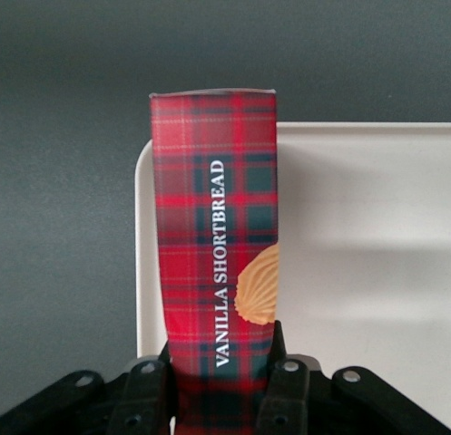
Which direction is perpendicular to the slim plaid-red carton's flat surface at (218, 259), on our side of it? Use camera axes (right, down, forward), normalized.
[-0.09, 0.09, -0.99]

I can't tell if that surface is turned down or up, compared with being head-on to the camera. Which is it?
Down

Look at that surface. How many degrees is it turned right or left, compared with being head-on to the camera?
6 deg left

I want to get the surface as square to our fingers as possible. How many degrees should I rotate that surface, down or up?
Turn it 4 deg down

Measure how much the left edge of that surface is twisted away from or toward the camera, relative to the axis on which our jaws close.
1 deg away from the camera

